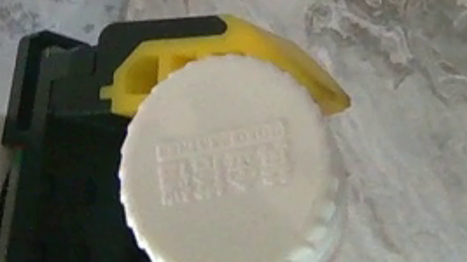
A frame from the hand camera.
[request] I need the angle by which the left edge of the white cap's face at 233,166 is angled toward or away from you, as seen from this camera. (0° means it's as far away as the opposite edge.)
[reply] Away by 7°.
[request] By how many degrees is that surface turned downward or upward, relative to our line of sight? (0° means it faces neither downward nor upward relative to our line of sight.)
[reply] Up by 7°.
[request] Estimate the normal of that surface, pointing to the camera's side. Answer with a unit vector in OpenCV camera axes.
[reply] (-0.12, -0.17, -0.98)
